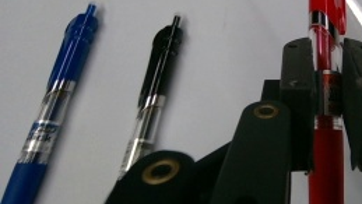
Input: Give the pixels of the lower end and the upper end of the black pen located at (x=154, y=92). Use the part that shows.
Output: (x=132, y=179) and (x=174, y=14)
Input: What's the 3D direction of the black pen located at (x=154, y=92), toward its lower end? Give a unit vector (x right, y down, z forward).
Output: (-0.16, 0.96, -0.21)
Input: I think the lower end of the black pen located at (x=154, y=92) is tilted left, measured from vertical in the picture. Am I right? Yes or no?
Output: Yes
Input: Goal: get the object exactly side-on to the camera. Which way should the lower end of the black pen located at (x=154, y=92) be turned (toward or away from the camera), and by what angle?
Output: Turn it away from the camera by 14°
